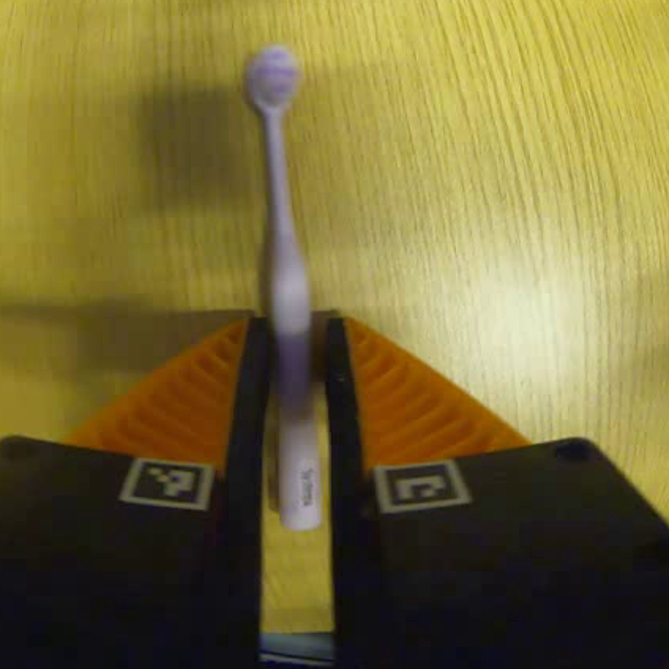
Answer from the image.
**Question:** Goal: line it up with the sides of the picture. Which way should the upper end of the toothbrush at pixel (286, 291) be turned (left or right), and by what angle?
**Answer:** Turn it 5° right.

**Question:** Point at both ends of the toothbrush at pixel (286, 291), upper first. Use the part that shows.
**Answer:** (270, 46) and (308, 529)

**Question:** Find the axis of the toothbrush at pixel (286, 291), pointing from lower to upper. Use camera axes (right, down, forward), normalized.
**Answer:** [-0.07, -0.98, -0.18]

